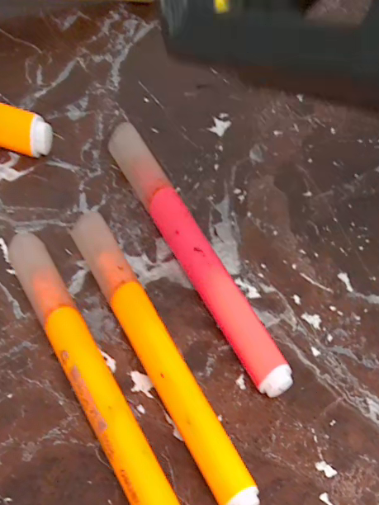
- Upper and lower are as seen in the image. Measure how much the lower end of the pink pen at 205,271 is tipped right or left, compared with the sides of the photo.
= right by 32°
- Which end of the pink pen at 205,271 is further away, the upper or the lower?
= the upper end
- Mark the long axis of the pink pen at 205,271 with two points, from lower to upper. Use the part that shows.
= 283,393 and 115,128
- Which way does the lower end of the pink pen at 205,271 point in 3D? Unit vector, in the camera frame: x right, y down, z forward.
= [0.49, 0.69, -0.53]
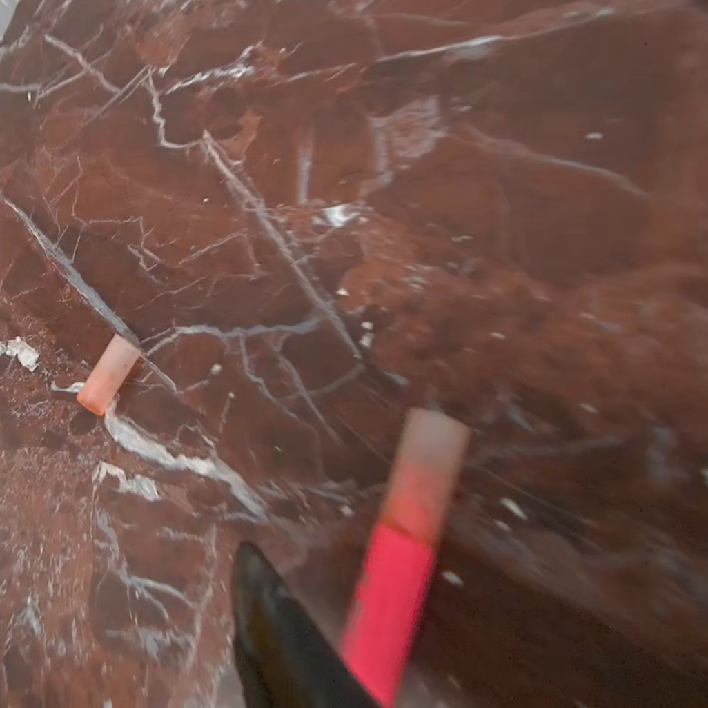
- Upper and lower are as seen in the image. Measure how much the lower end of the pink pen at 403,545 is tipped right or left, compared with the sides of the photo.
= left by 16°
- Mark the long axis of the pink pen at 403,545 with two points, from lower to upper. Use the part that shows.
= 362,691 and 440,413
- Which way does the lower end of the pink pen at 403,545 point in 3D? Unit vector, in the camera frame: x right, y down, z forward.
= [-0.30, 0.92, -0.24]
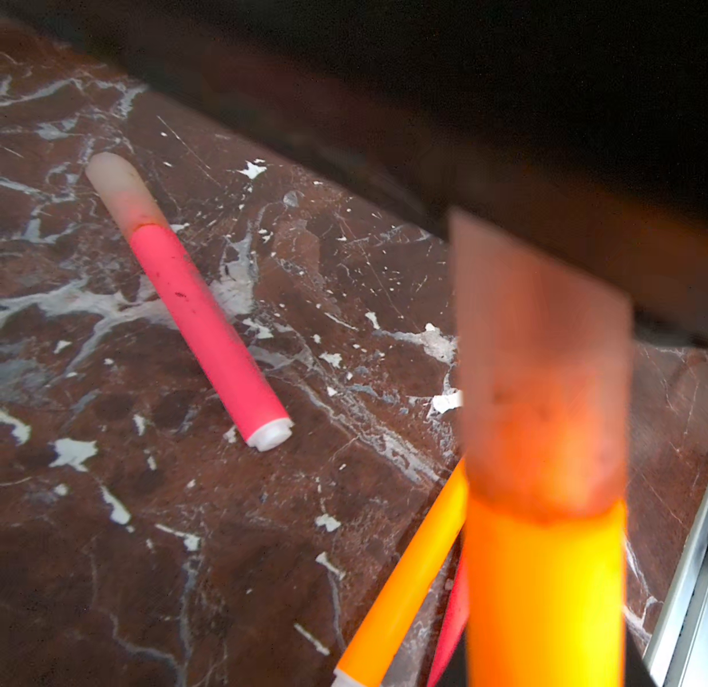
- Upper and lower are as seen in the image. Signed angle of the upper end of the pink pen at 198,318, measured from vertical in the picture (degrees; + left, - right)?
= 32
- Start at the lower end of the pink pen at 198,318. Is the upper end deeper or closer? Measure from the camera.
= deeper
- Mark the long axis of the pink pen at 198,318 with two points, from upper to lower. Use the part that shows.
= 96,153 and 277,445
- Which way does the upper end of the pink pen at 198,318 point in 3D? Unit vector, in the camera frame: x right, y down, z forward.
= [-0.50, -0.79, 0.36]
